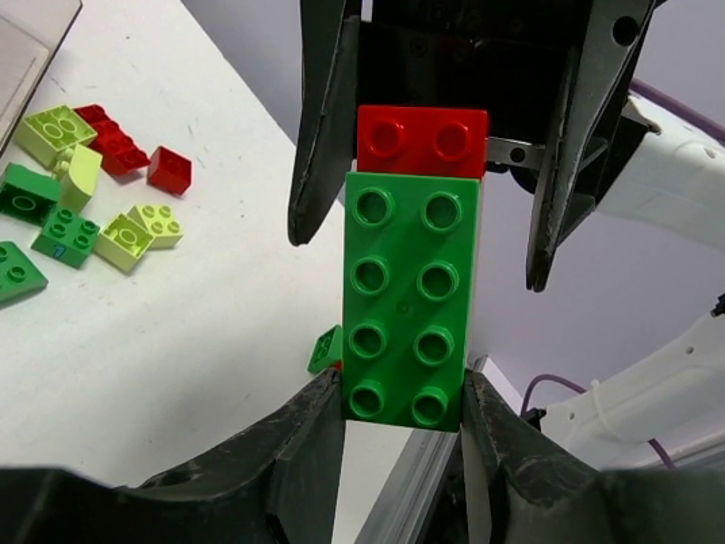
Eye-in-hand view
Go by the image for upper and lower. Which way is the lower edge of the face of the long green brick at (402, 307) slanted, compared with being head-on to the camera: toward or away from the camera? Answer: Away.
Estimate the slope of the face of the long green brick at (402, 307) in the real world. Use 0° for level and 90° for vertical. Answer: 73 degrees.
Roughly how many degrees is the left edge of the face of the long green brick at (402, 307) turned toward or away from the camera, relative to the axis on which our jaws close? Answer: 5 degrees away.
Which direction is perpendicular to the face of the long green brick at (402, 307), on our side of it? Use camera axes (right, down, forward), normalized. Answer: x=-0.20, y=0.11, z=-0.97
